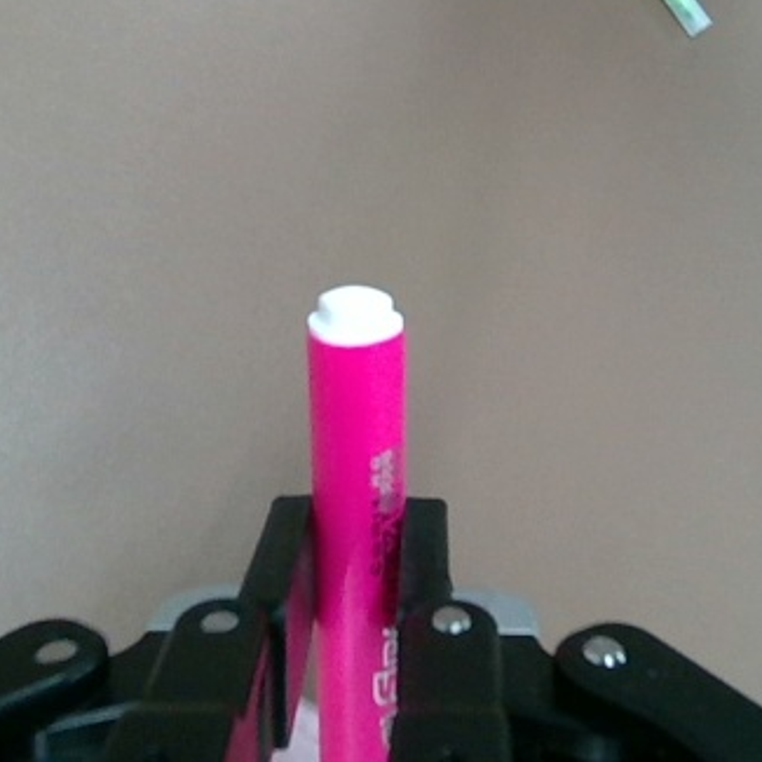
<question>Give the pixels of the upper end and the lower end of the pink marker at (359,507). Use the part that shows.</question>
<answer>(360,287) and (357,761)</answer>
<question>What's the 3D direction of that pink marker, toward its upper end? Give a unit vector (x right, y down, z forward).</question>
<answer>(0.01, -0.90, -0.43)</answer>
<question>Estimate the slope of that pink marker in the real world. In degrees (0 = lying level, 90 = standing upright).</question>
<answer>35°</answer>
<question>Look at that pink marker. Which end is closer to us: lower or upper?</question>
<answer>the upper end</answer>
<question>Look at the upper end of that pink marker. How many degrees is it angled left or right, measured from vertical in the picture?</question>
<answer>0°</answer>
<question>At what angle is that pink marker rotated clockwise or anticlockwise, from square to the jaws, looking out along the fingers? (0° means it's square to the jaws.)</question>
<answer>clockwise by 2°</answer>
